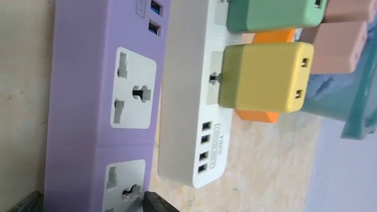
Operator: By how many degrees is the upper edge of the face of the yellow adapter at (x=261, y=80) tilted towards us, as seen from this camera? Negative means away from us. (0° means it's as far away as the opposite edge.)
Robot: 1
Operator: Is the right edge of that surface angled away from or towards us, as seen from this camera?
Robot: Towards
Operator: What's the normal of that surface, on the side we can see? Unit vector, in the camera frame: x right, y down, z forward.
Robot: [-0.57, 0.08, -0.82]
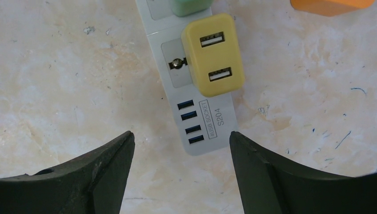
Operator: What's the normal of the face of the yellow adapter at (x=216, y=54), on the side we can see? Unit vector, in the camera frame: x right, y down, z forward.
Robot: [0.06, 0.27, -0.96]
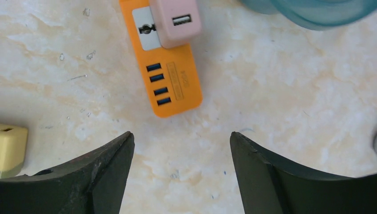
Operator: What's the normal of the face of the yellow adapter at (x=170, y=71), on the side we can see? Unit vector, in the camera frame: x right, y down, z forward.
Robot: [0.20, 0.17, -0.97]
